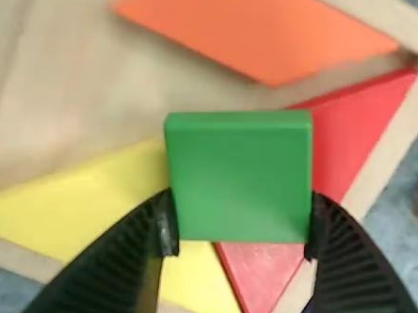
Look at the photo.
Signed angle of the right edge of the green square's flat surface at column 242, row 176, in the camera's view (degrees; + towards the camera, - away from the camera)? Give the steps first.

Normal (right, down, forward): [-0.16, 0.50, -0.85]
Result: 6

